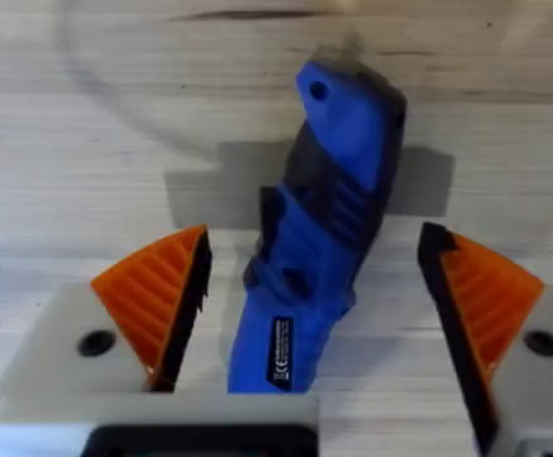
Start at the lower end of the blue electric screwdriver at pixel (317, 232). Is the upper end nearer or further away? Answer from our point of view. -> nearer
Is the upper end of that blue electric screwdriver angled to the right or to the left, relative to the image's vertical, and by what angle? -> 18° right
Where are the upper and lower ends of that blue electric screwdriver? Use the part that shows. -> (371, 66) and (262, 402)
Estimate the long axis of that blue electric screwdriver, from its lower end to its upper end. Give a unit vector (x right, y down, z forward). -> (0.23, -0.84, -0.49)
